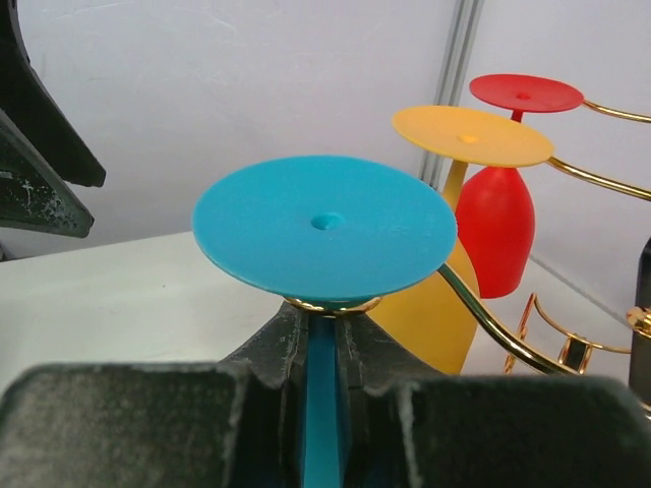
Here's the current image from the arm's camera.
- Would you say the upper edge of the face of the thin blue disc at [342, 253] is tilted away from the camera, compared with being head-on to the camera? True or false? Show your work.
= Normal (right, down, forward): [0.04, -0.78, -0.62]
Result: True
